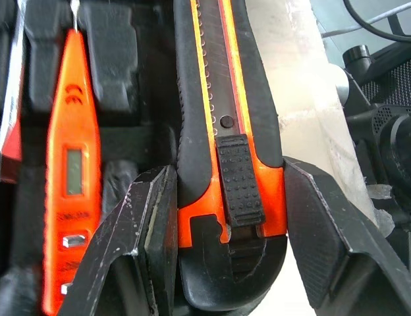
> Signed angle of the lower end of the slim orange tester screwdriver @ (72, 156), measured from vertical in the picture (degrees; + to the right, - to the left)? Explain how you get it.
Ends: lower (66, 312); upper (79, 1)
Result: -2
